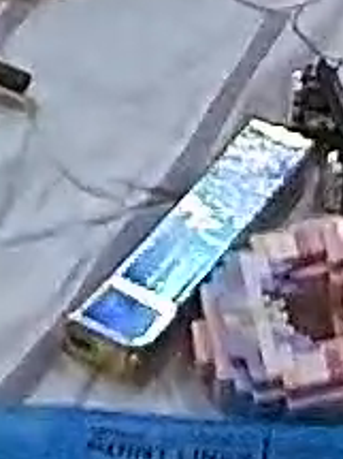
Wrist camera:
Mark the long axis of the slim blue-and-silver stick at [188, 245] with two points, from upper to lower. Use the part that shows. [286, 125] and [85, 360]
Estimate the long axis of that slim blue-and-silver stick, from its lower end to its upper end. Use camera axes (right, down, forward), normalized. [0.51, -0.66, 0.55]
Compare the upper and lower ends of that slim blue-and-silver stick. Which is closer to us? lower
